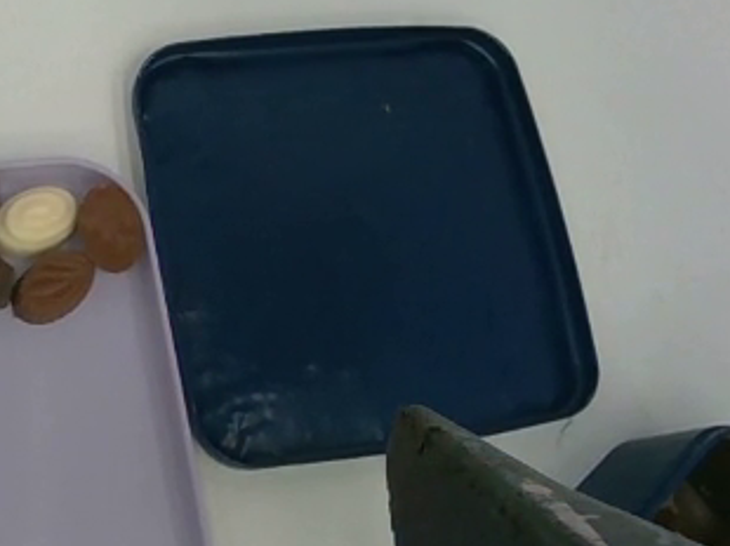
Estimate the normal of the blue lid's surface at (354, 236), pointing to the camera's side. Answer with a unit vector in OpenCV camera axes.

(0.42, -0.27, -0.87)

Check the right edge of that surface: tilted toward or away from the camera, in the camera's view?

Away.

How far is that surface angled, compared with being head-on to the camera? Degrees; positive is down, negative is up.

-19

